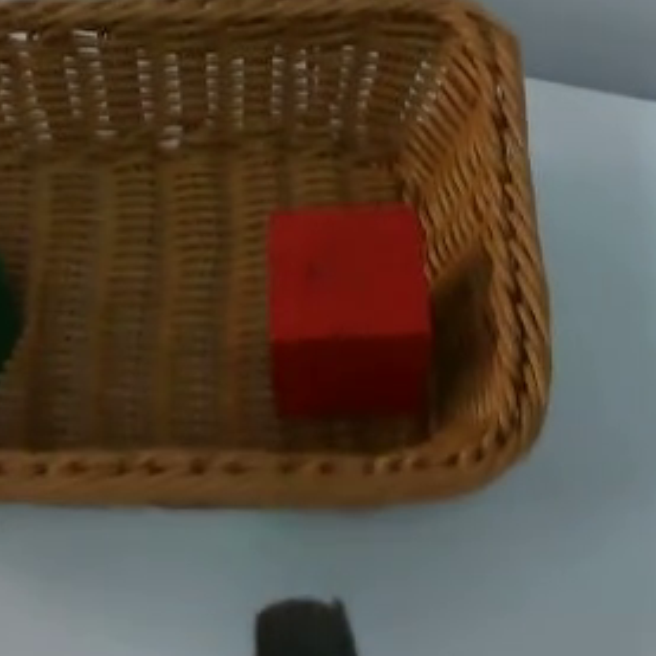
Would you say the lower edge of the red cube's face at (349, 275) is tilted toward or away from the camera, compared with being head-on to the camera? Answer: toward the camera
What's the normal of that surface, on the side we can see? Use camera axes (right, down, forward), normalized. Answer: (-0.01, -0.54, -0.84)
